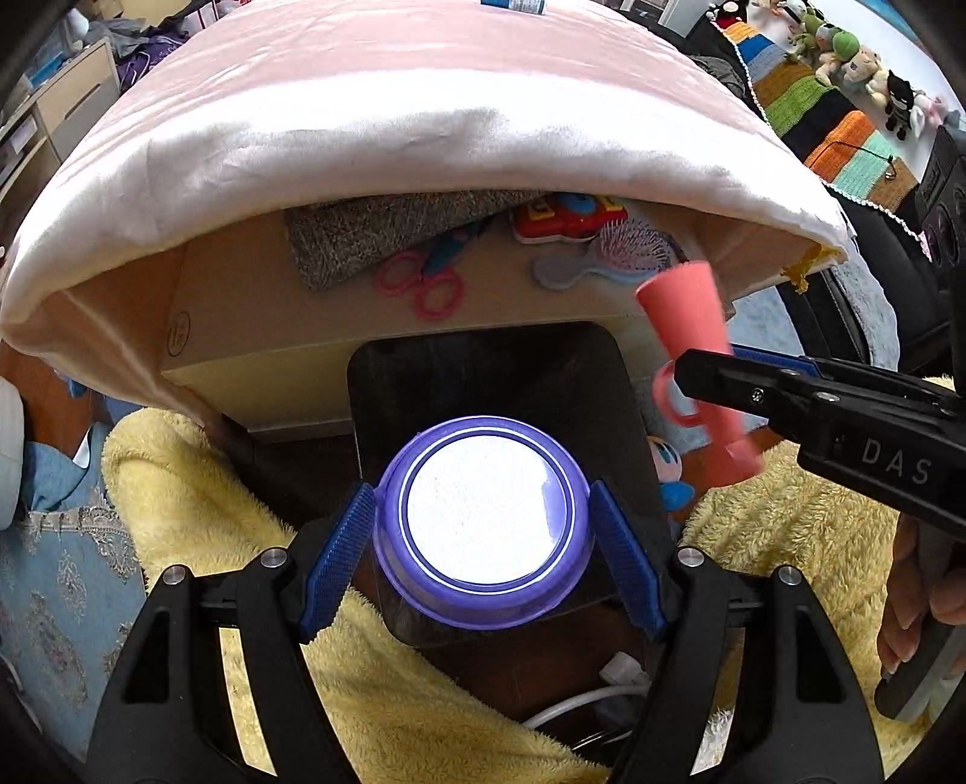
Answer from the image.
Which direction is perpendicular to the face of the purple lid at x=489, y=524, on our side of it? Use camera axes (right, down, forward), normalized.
x=0.06, y=-0.51, z=-0.86
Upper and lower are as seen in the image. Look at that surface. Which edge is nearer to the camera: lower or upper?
The lower edge
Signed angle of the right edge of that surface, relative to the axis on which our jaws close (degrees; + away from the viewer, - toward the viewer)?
3
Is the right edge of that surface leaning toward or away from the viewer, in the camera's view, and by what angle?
Away from the viewer by 4°
